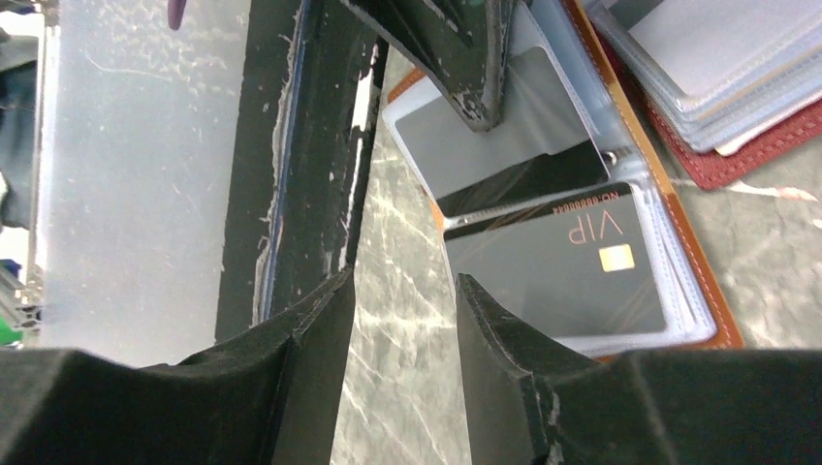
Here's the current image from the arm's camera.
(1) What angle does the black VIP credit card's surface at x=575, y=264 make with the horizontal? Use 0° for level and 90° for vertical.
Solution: 7 deg.
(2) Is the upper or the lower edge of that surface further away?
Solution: Lower.
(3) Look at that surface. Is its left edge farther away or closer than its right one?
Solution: Farther away.
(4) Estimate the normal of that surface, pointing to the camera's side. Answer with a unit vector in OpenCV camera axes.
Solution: x=-0.64, y=0.08, z=-0.77
